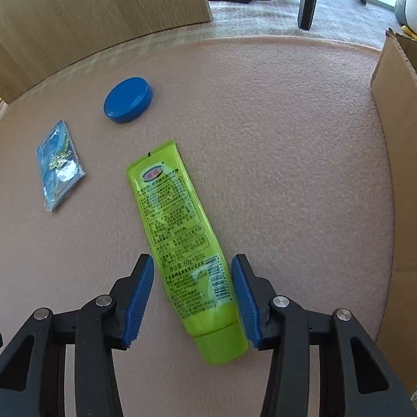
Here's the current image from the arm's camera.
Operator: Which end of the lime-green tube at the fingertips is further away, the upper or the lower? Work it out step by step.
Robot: Ends: lower [230, 361]; upper [147, 148]
Axis, upper to lower (right, down, forward): (0.39, 0.84, -0.38)
Result: Upper.
